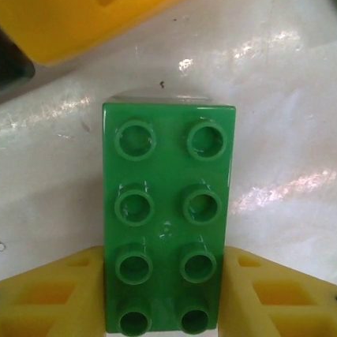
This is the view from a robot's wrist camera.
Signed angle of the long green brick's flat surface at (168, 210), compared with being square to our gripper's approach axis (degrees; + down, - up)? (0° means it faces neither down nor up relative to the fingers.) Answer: -14
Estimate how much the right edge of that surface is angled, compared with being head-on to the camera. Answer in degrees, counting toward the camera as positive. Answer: -7
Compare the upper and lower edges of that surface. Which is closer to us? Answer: the upper edge
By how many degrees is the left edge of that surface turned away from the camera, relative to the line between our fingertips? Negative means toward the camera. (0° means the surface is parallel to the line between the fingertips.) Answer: -5
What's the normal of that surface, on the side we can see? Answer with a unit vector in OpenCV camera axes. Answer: [0.11, 0.26, -0.96]
